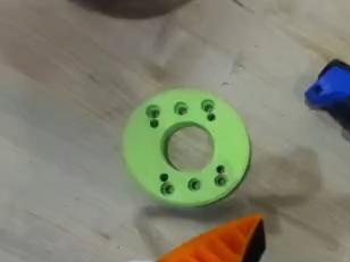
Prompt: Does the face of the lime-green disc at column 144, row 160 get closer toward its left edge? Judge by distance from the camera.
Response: No

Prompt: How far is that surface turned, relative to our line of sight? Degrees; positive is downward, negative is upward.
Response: -6

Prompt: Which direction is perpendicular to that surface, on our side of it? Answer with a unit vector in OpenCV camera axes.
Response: x=-0.13, y=-0.17, z=-0.98

